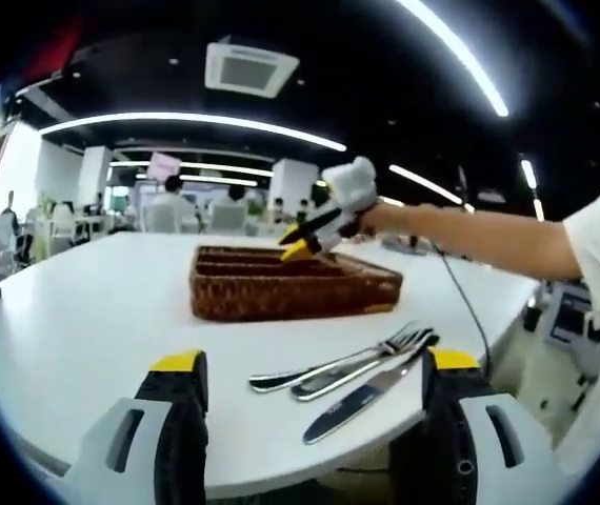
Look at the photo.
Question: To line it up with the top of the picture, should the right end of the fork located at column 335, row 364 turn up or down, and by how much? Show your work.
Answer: Ends: right column 417, row 331; left column 250, row 386
Result: turn it down by 18°

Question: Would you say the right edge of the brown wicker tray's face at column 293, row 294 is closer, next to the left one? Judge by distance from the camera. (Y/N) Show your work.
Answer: Normal (right, down, forward): [0.41, 0.10, -0.91]
Result: N

